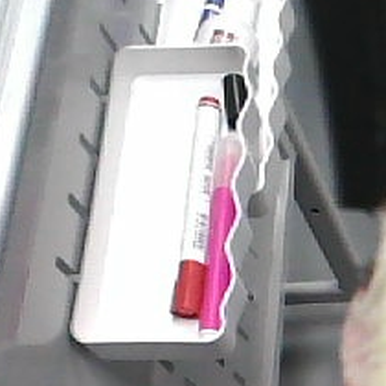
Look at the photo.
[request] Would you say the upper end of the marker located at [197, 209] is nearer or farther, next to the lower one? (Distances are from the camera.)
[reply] farther
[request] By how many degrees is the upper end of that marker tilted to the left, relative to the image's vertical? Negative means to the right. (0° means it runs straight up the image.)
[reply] -6
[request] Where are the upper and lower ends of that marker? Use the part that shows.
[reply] [209, 97] and [186, 317]
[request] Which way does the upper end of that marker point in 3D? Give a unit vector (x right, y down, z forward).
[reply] (0.11, -0.82, 0.56)
